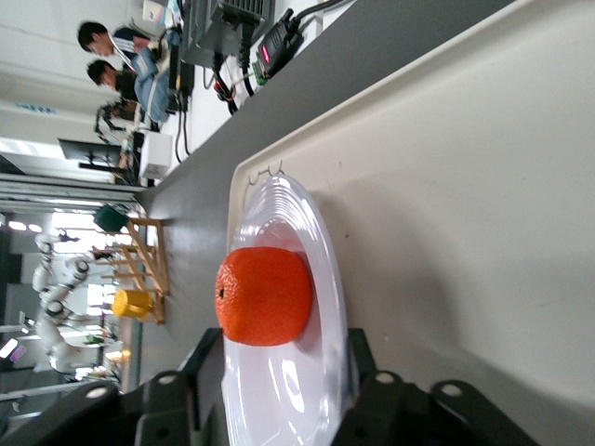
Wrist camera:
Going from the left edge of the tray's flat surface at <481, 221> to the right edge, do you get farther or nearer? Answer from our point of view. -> nearer
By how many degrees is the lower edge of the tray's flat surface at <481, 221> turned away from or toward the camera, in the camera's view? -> 4 deg toward the camera
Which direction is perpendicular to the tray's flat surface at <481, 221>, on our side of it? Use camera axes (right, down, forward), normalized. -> [-0.88, -0.06, -0.47]
